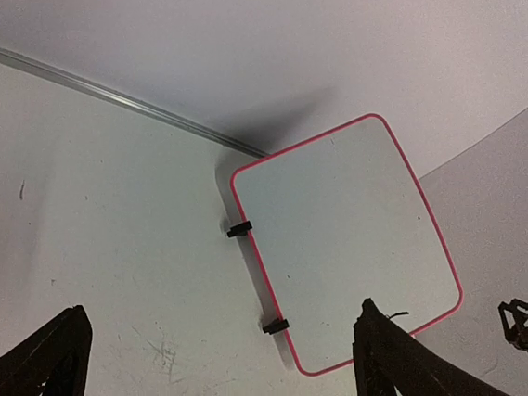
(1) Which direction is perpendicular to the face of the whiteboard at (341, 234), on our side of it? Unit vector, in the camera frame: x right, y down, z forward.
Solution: (-0.15, -0.22, -0.96)
